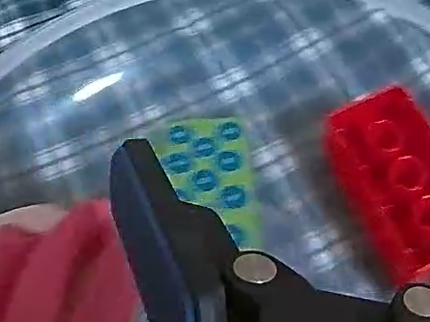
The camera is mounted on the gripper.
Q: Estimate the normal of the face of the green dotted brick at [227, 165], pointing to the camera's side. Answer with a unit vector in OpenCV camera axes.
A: (0.00, -0.69, -0.73)
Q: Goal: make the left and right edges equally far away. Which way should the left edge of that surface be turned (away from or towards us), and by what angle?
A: turn it 1 degree away from us
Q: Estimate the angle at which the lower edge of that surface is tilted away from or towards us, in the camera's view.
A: 43 degrees towards us
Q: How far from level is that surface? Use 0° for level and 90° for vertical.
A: 11 degrees
